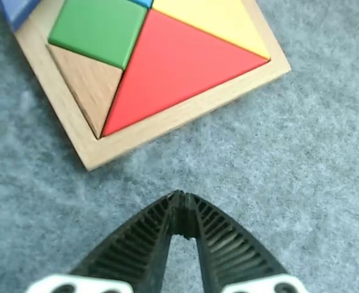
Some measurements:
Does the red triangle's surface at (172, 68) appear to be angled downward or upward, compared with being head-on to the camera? up
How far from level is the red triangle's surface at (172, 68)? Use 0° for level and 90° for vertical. 0°
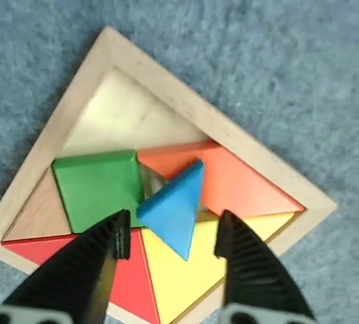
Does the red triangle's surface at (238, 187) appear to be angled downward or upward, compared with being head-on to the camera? down
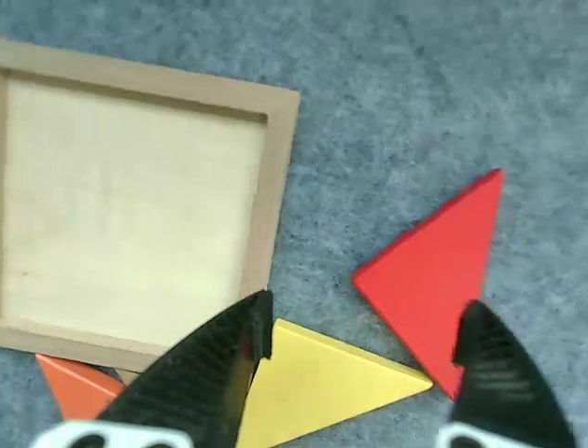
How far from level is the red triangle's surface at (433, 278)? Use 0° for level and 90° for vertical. 2°
